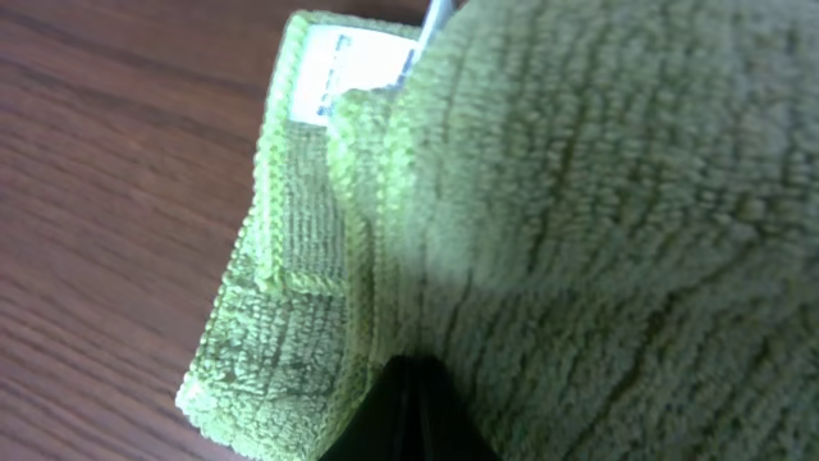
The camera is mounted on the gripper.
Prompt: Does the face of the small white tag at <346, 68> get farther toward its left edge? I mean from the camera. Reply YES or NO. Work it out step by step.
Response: Normal (right, down, forward): [-0.09, -0.06, -0.99]
Result: YES

